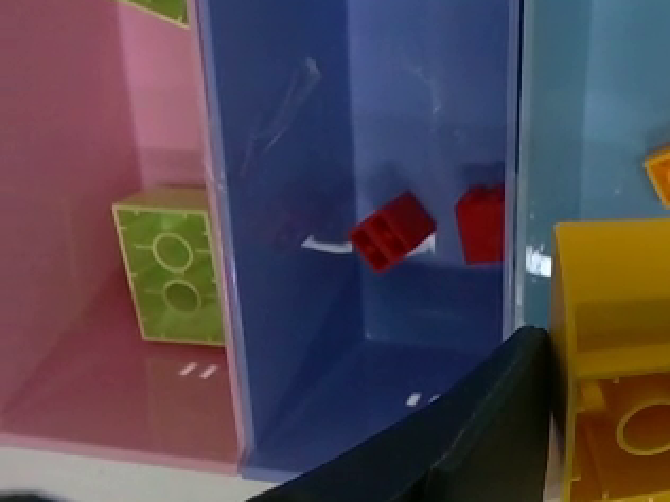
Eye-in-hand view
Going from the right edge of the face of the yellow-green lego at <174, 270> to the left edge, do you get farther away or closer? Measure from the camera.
Farther away

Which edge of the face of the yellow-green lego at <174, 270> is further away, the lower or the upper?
The lower edge

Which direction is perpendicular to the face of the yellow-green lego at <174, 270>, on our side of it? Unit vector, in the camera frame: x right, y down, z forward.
(-0.39, 0.37, -0.84)

